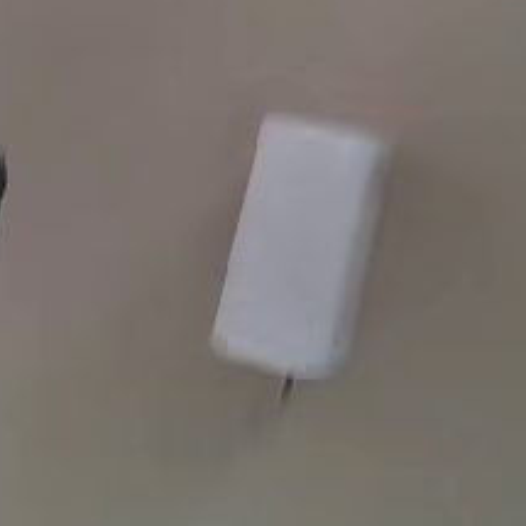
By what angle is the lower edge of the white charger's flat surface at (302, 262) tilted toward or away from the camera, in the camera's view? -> Away by 2 degrees.
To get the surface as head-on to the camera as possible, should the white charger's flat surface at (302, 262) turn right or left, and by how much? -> Turn it right by 16 degrees.
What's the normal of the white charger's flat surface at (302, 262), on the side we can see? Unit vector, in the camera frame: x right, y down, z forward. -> [-0.32, 0.04, -0.95]
